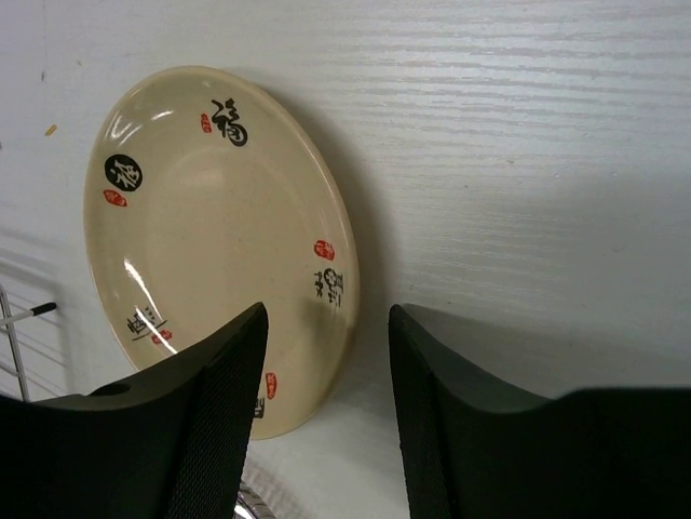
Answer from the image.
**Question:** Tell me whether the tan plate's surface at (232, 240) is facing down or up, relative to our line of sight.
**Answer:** Down

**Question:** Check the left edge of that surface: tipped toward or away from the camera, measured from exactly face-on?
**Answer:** Away

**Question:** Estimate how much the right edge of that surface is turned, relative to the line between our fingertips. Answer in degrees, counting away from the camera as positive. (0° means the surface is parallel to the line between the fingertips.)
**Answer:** -30

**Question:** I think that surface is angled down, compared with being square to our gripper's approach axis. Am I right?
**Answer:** No

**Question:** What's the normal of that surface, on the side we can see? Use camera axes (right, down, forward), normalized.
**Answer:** (-0.50, 0.22, -0.84)

